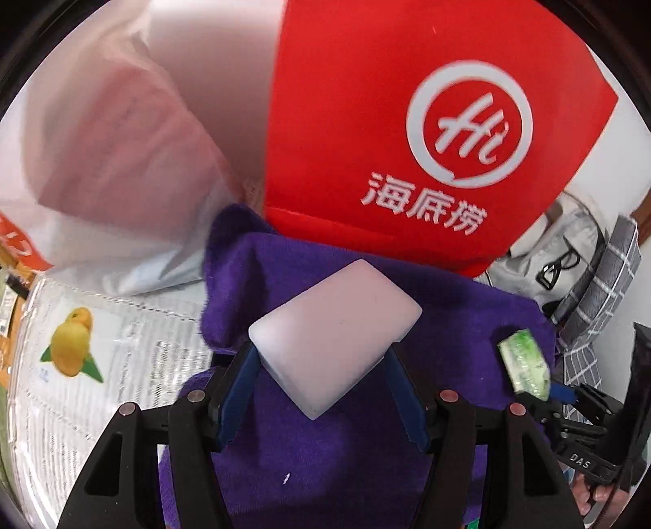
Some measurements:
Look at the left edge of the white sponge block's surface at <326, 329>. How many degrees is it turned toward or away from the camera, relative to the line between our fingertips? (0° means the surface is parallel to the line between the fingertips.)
2° toward
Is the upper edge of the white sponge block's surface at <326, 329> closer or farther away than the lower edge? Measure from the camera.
farther away
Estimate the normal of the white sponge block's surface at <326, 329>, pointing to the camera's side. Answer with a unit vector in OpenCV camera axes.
(0.06, -0.59, -0.81)
